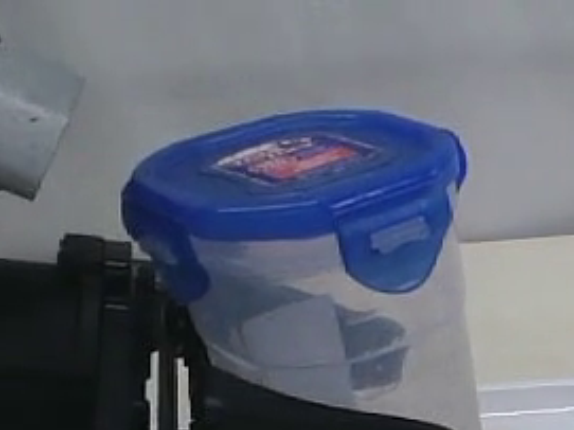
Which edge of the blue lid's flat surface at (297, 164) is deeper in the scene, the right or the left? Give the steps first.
Normal (right, down, forward): (-0.19, -0.92, -0.33)
Result: the left edge

